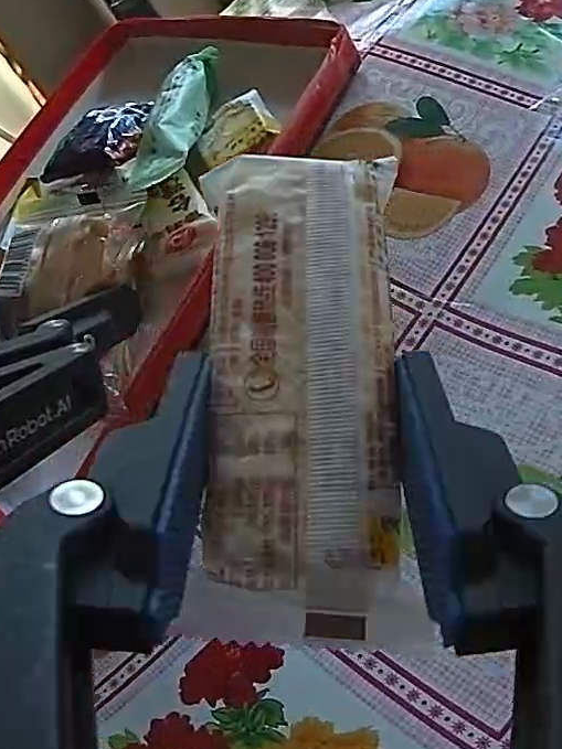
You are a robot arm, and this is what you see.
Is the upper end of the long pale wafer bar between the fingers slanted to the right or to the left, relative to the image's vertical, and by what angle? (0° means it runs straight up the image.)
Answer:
0 degrees
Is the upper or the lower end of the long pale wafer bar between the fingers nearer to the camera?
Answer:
lower
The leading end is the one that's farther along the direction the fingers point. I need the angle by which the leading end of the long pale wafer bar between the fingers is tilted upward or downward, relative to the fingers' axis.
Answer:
41 degrees up
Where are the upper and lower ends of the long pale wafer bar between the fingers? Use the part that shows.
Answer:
(297, 155) and (298, 643)
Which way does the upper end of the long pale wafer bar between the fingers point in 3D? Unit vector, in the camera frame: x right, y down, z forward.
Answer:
(0.01, -0.94, 0.33)
